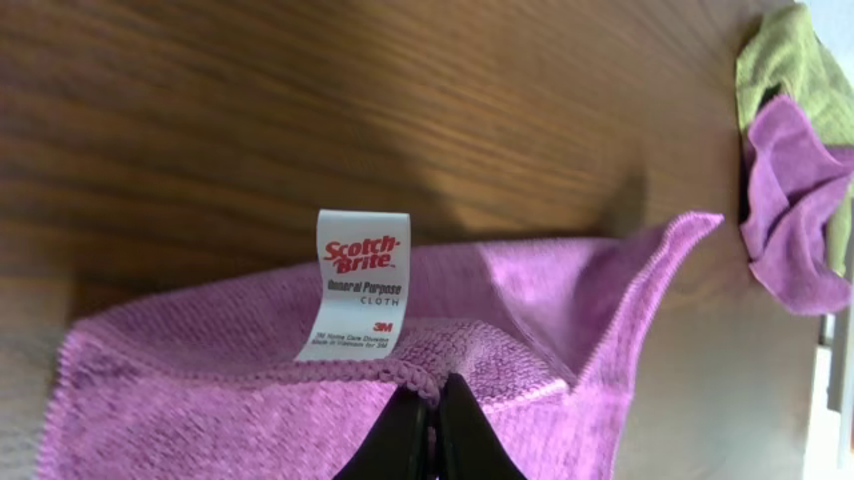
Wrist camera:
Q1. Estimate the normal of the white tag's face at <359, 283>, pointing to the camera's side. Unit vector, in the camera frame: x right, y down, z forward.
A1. x=0.46, y=-0.11, z=-0.88

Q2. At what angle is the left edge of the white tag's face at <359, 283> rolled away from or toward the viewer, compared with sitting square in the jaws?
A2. Toward the viewer by 28°

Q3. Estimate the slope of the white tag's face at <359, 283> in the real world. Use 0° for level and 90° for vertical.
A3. 14°

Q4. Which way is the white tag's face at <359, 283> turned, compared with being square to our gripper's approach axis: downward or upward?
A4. Upward

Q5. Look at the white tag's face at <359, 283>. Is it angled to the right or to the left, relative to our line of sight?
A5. To the right

